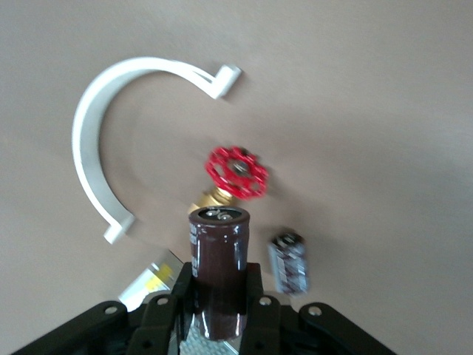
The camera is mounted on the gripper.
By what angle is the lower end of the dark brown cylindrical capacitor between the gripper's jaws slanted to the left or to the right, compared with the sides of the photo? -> 2° to the right.
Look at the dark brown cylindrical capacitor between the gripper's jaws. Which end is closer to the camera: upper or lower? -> The upper end.
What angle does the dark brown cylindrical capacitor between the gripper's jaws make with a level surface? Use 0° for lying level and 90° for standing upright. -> 7°.
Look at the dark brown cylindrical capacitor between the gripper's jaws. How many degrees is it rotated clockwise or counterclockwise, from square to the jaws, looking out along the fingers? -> 0°.
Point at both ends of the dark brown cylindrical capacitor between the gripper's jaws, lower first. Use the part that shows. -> [221, 339] and [216, 207]
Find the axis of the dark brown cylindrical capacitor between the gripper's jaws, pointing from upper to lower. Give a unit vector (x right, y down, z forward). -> (0.03, 0.99, 0.13)
